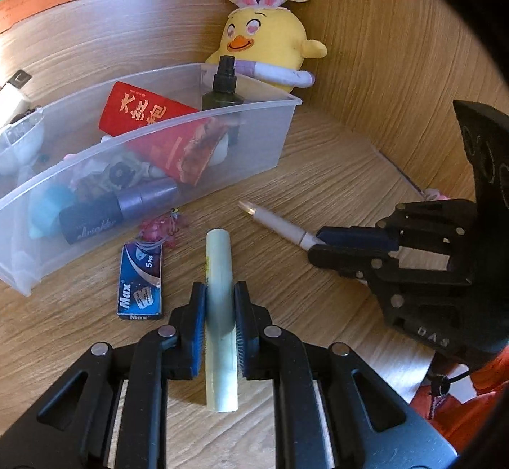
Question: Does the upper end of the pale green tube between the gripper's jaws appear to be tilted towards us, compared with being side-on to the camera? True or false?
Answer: False

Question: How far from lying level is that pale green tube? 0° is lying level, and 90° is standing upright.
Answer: 4°

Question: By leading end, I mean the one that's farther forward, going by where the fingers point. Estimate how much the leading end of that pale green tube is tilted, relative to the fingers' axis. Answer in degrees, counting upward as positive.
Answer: 43

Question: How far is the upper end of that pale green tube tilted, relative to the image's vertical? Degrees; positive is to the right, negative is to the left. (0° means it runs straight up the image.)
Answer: -2

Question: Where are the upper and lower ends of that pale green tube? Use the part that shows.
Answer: (217, 229) and (223, 412)

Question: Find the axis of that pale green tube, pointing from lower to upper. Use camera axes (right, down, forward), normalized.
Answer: (-0.11, -0.85, 0.51)

